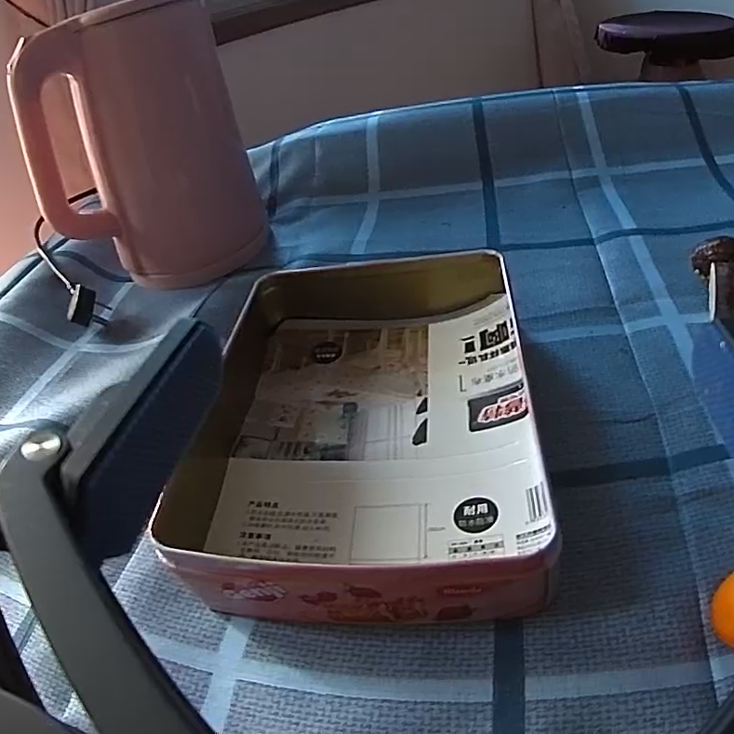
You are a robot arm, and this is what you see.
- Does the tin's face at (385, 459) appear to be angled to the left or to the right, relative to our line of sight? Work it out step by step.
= Normal (right, down, forward): [-0.21, -0.73, -0.65]
Result: to the left
